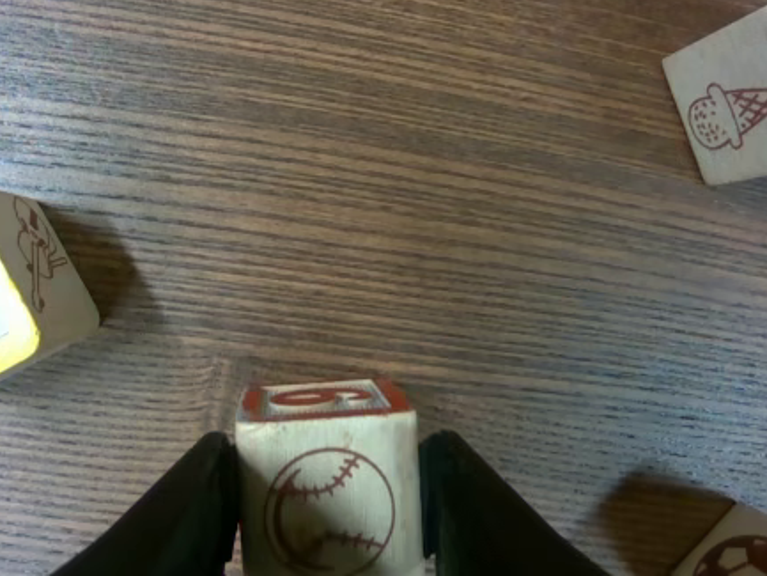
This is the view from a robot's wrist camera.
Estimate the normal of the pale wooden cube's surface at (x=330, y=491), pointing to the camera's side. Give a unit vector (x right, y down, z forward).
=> (0.15, 0.02, -0.99)
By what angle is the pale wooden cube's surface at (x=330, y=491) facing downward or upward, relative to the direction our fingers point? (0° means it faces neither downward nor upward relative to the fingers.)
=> 28° upward
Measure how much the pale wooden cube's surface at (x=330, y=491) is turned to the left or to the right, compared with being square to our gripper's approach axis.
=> 4° to the right
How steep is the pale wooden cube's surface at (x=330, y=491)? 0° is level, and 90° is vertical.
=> 2°
